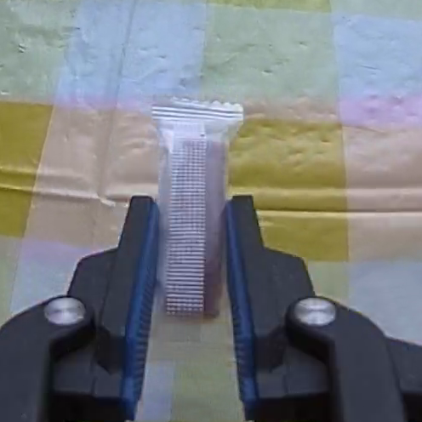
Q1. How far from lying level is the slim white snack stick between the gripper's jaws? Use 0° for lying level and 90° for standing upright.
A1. 3°.

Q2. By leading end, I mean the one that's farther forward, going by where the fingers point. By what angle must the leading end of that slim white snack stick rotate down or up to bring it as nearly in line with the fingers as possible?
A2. Turn it down by 44°.

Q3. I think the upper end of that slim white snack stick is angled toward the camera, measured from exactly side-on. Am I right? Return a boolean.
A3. False

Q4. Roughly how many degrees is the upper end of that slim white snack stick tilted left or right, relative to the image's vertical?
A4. 0°.

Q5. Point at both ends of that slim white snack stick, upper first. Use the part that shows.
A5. <193, 101> and <191, 317>

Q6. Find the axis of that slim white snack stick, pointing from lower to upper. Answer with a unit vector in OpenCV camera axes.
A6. [-0.01, -0.96, 0.29]

